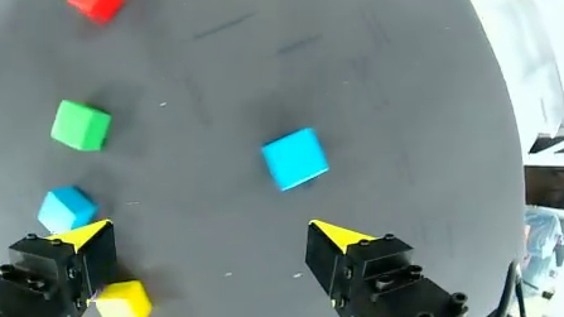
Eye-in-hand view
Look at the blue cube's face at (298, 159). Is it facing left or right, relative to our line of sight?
right
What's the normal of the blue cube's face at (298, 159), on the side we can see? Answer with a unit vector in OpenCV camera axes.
(0.14, 0.05, -0.99)
